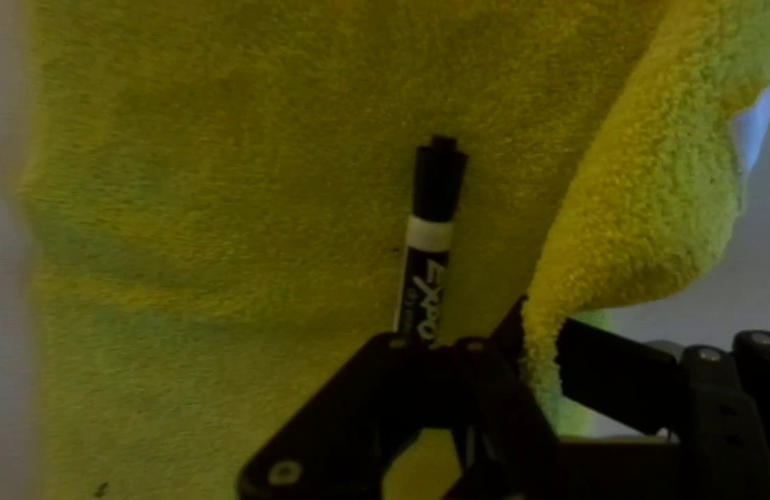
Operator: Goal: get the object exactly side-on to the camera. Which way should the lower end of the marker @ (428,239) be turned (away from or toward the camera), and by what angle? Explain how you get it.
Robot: Ends: lower (412,341); upper (444,137)
Axis, upper to lower (right, down, forward): [-0.13, 0.96, 0.27]
Result: turn it 14 degrees toward the camera
